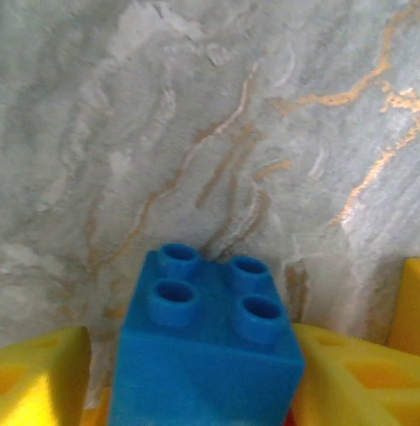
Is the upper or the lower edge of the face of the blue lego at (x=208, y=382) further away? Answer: Lower
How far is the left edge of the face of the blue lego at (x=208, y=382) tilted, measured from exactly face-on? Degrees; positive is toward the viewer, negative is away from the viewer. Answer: 3
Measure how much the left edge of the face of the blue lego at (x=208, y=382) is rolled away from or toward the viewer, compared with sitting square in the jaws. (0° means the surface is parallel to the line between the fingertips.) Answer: 1° away
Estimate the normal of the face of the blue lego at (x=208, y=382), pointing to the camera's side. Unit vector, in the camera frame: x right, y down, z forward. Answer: (0.06, 0.34, -0.94)
